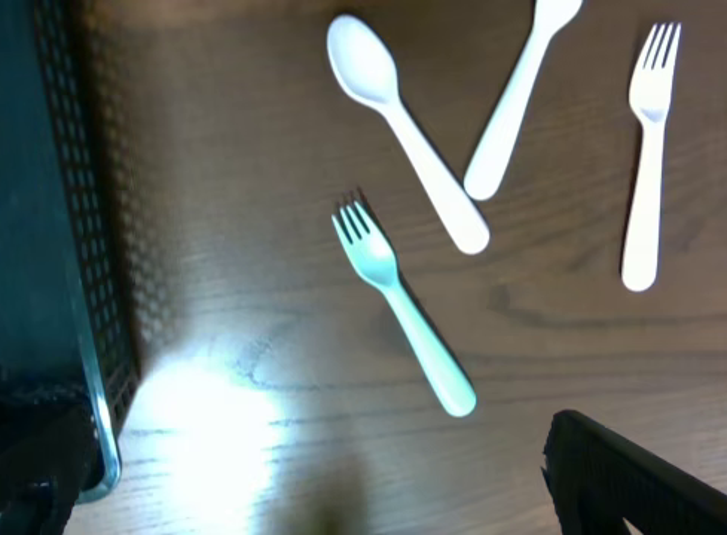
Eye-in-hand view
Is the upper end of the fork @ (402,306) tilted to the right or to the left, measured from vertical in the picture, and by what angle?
Left by 32 deg
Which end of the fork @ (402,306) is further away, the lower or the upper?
Lower
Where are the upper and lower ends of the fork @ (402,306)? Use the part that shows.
(340,207) and (469,413)
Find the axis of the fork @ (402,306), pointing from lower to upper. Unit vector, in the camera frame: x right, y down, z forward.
(-0.52, -0.82, -0.23)
